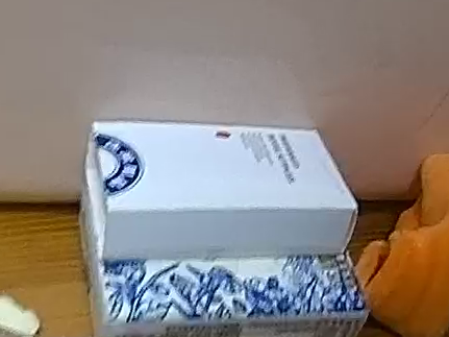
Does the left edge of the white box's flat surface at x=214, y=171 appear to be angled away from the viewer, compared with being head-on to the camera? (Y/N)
N
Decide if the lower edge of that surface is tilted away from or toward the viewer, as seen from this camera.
toward
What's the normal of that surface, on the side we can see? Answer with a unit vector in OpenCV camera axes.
x=0.20, y=-0.76, z=-0.62
